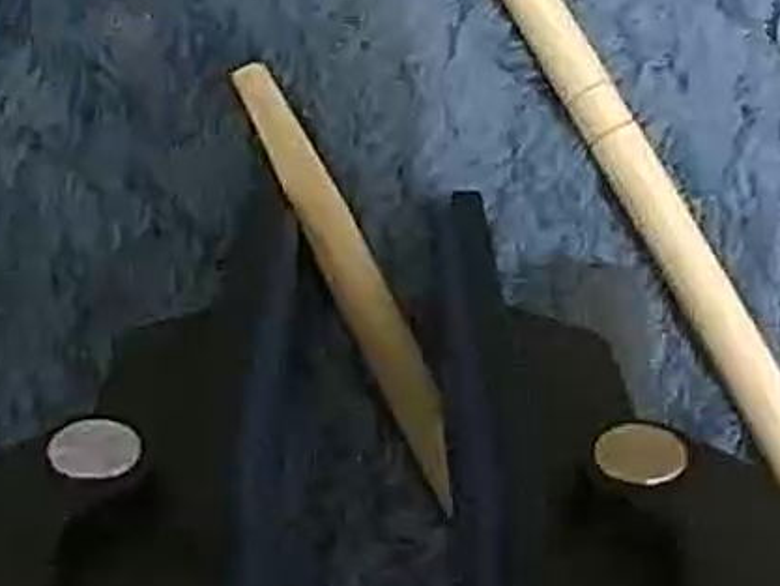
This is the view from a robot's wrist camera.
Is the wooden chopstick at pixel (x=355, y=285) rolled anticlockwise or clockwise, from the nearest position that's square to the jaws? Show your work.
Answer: Ends: upper (x=249, y=62); lower (x=465, y=506)
Axis, lower to upper (right, down, forward): [-0.43, -0.89, 0.14]
Fingers: [-0.03, -0.53, 0.84]
Result: anticlockwise
